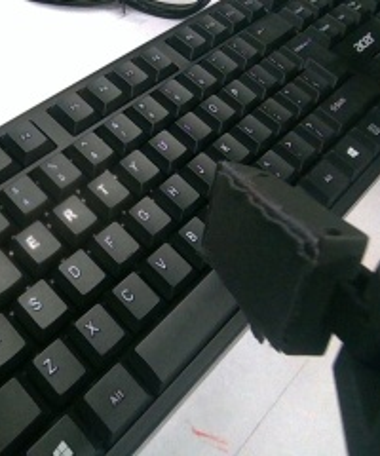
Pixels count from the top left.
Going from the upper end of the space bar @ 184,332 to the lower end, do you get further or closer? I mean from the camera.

Closer

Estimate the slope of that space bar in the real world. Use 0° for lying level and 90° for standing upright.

0°

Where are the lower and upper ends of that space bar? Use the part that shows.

140,380 and 229,284

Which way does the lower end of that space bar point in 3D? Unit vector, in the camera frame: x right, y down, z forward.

x=-0.57, y=0.55, z=-0.61

